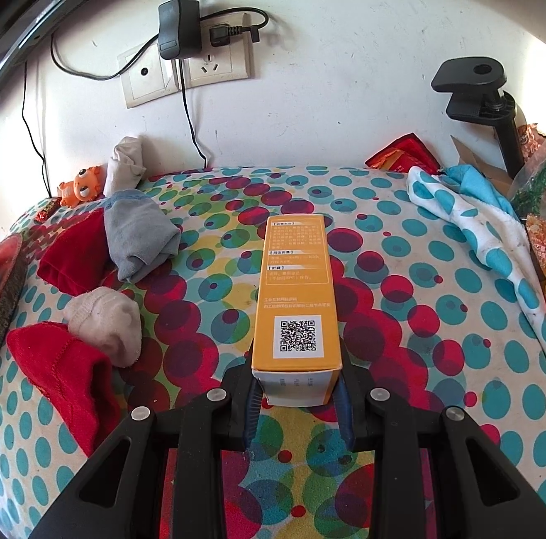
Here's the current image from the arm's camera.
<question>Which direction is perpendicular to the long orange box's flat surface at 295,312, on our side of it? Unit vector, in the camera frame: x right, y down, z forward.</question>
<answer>[-0.05, -0.61, -0.79]</answer>
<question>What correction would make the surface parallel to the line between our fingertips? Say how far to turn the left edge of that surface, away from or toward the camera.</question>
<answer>Turn it away from the camera by 2°.</answer>
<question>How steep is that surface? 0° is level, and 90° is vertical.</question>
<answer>7°.</answer>
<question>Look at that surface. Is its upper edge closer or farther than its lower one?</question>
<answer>Farther.</answer>
